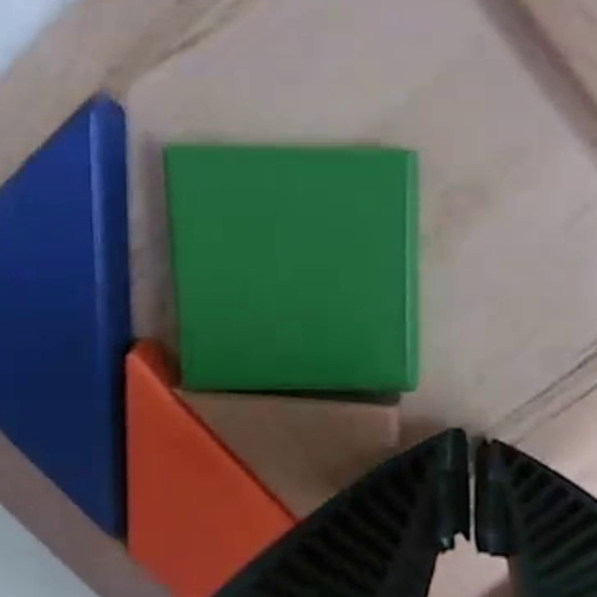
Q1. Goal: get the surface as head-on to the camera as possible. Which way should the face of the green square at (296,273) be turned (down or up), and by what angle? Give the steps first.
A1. Normal (right, down, forward): (-0.25, 0.17, -0.95)
Result: Turn it 8° up.

